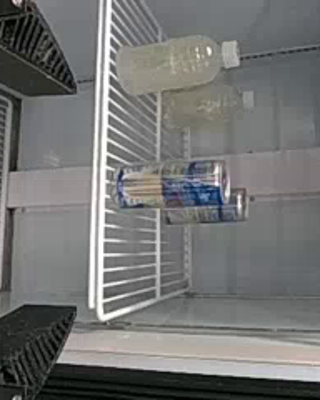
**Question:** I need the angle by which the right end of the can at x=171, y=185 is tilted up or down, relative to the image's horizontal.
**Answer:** Up by 3°.

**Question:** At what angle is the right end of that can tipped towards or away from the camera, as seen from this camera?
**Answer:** Towards by 16°.

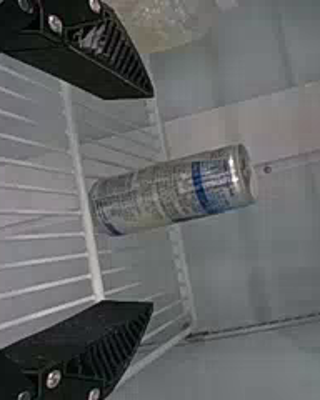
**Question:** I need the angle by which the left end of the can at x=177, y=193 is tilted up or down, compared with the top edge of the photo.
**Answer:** Down by 15°.

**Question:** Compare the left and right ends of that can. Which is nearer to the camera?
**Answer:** Right.

